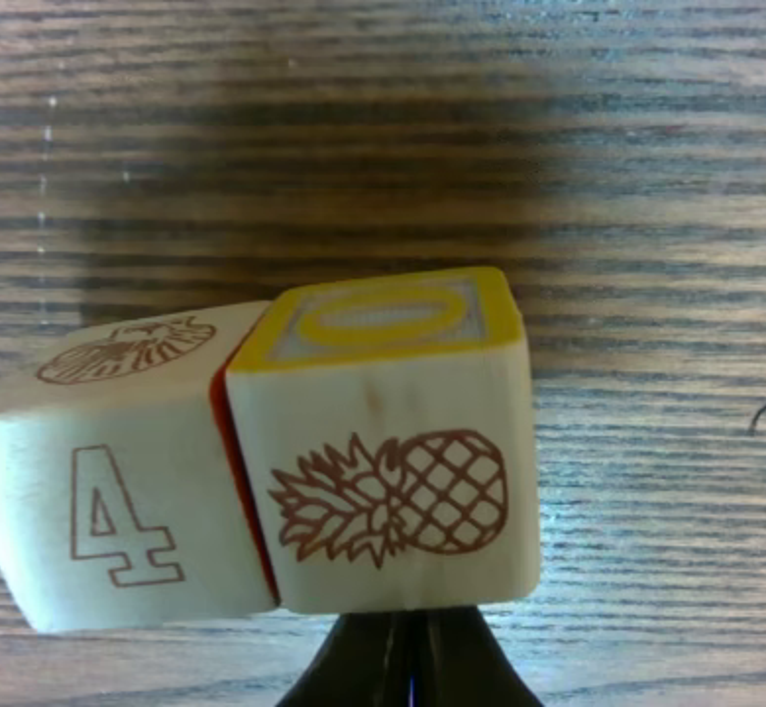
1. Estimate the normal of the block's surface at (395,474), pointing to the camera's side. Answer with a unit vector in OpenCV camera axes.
[-0.06, 0.34, -0.94]
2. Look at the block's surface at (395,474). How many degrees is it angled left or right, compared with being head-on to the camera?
3 deg left.
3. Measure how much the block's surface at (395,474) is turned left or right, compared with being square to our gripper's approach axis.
1 deg left.
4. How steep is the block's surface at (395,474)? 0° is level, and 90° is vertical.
1 deg.
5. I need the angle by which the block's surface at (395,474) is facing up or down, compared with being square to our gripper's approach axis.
5 deg up.
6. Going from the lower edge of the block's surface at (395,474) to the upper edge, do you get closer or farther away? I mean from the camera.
Closer.
